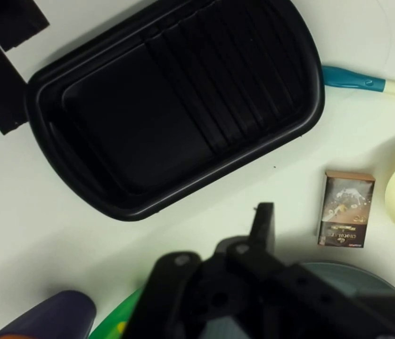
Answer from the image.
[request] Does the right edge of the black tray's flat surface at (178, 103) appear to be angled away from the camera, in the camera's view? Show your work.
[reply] Normal (right, down, forward): [-0.25, 0.30, -0.92]
Result: No
